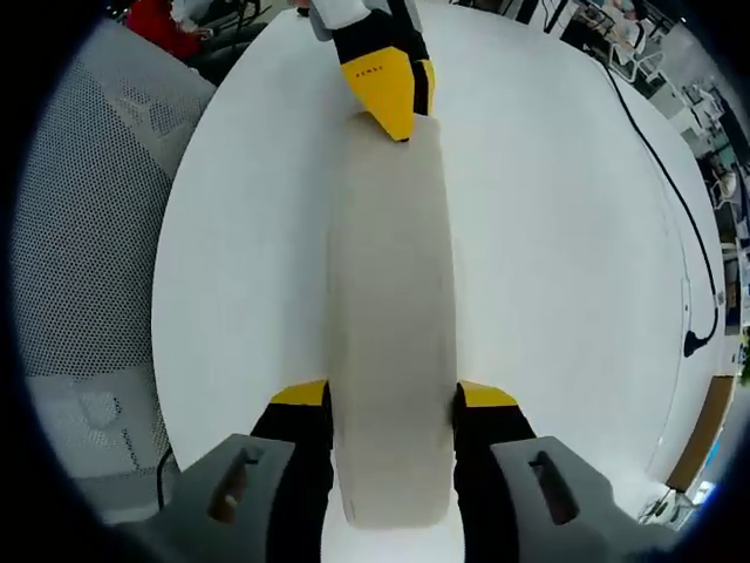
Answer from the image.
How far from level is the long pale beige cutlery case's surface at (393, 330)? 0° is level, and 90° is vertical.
3 deg.

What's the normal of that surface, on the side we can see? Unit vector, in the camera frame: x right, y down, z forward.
(0.01, -0.16, -0.99)

